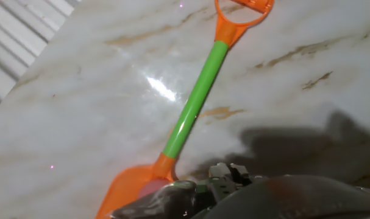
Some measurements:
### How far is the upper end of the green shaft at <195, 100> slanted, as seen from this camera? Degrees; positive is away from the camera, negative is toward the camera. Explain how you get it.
Ends: upper <223, 42>; lower <168, 156>
Axis, lower to upper (right, down, forward): [0.43, -0.90, -0.06]
Result: -1

